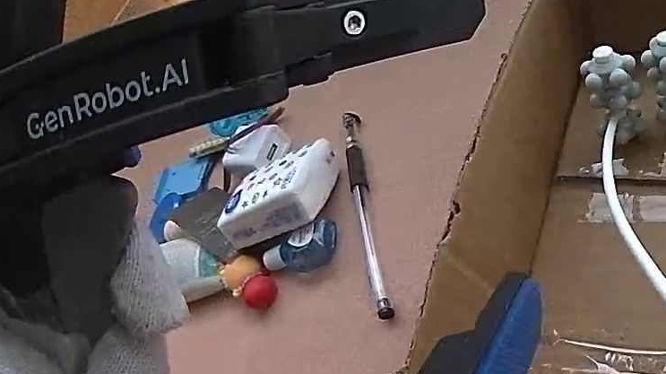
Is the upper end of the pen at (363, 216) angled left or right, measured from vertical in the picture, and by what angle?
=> Left by 10°
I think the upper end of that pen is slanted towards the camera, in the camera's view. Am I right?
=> Nope
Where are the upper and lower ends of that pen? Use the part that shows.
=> (349, 111) and (385, 320)
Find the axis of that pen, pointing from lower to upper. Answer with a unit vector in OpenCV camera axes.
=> (-0.08, -0.74, 0.66)
